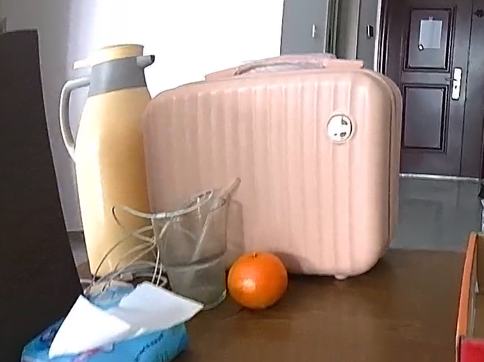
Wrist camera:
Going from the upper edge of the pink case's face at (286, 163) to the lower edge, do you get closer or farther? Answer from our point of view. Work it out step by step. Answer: Normal (right, down, forward): (-0.41, 0.22, -0.88)
Result: farther
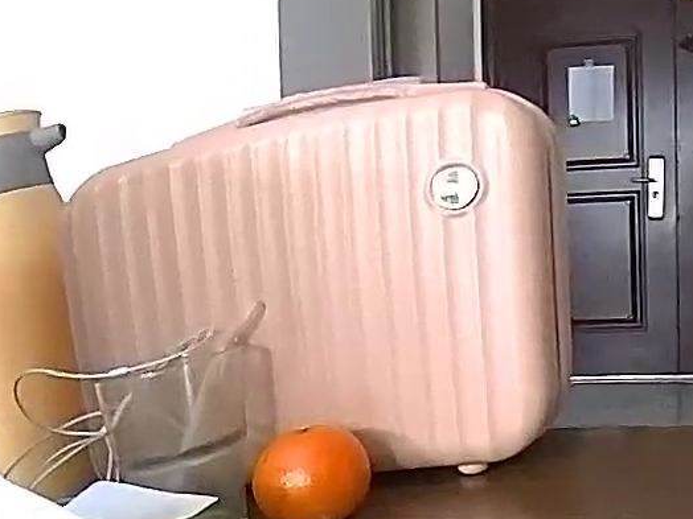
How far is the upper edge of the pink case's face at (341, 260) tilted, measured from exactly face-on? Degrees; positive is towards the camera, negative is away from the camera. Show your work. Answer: Normal (right, down, forward): (-0.29, 0.07, -0.95)
Result: 5
